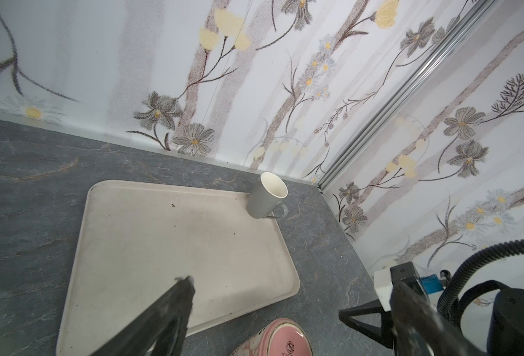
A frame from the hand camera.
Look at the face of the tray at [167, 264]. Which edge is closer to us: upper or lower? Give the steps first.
Normal (right, down, forward): x=0.50, y=-0.68, z=-0.54
Result: Lower

